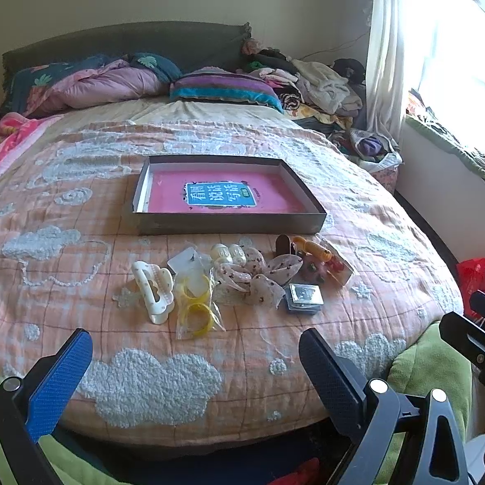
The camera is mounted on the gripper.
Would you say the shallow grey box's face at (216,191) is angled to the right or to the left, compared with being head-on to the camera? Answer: right
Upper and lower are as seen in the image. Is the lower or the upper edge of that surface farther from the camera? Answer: upper
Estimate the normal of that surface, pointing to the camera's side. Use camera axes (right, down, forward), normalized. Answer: [0.15, -0.74, -0.65]
